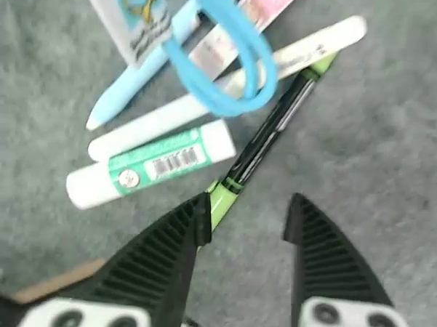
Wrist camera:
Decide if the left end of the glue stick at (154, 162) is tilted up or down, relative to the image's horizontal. down
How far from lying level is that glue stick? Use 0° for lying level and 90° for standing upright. 1°
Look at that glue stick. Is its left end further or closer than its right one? further
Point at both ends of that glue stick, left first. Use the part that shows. (68, 195) and (229, 134)
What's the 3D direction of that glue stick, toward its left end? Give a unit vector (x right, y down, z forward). x=-0.93, y=0.35, z=0.15
